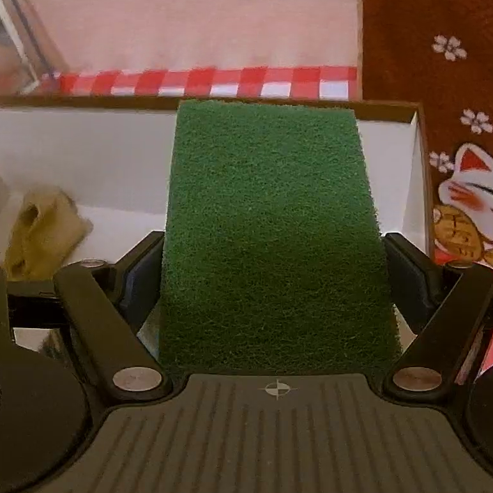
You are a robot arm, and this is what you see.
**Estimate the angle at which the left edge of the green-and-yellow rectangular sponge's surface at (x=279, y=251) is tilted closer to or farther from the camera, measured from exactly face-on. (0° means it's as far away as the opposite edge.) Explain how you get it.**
Normal (right, down, forward): (0.00, -0.49, -0.87)
Result: Closer by 3 degrees.

